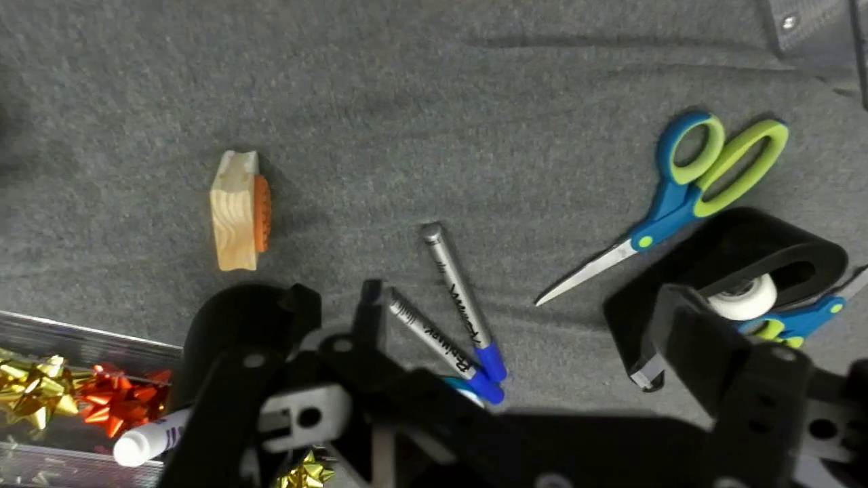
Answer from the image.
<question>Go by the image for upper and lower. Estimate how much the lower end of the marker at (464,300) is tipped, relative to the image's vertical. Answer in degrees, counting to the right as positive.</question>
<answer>25</answer>
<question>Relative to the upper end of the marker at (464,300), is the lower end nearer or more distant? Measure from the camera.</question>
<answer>more distant</answer>
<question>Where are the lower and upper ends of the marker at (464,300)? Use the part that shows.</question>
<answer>(501,381) and (428,223)</answer>
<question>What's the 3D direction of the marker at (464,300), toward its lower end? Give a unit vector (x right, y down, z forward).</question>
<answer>[0.36, 0.76, 0.54]</answer>
